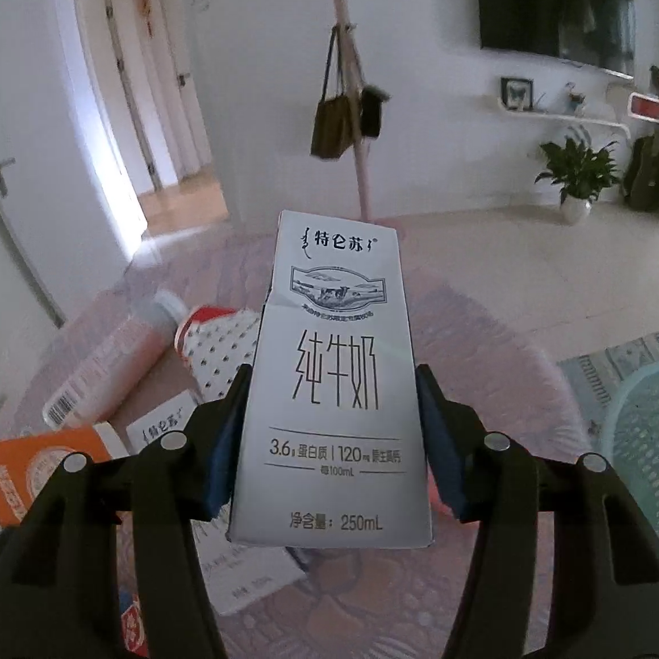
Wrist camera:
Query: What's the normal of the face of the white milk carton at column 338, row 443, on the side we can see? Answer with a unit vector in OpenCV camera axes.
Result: (0.13, -0.61, -0.78)
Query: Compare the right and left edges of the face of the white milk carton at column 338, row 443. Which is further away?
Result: Right
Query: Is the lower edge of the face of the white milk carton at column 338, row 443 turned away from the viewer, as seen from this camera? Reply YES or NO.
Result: NO
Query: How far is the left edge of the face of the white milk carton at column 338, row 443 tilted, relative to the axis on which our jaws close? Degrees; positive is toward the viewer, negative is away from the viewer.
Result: 8
